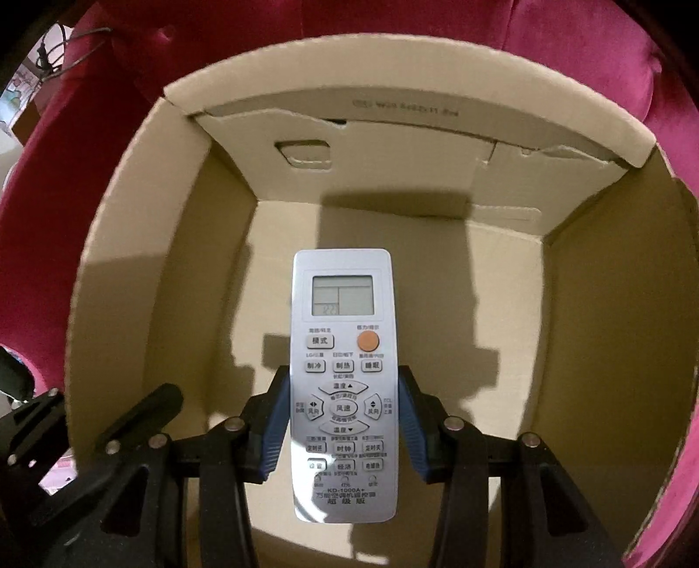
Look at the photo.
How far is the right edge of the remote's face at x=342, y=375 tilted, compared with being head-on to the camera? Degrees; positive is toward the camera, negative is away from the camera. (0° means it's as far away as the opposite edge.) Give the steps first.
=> Normal (right, down, forward): [-0.02, -0.35, -0.94]
Result: 2
